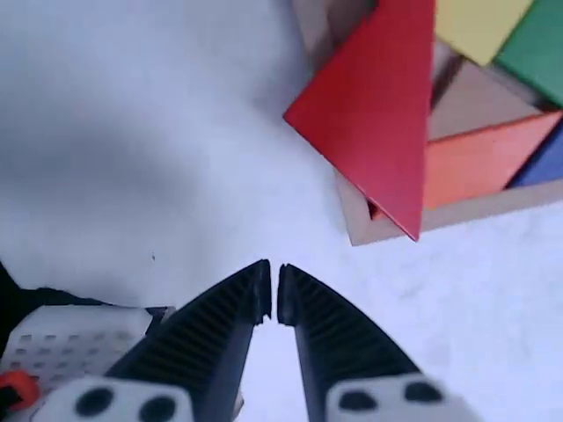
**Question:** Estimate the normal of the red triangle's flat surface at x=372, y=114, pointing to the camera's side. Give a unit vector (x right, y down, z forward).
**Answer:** x=-0.04, y=0.38, z=-0.92

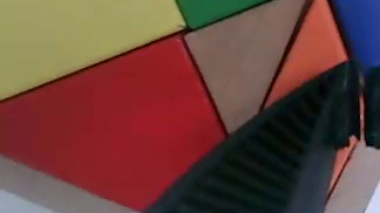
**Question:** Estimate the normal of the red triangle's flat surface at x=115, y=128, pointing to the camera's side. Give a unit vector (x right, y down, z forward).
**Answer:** x=-0.33, y=0.36, z=-0.87

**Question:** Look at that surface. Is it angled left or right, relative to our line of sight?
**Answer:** Left.

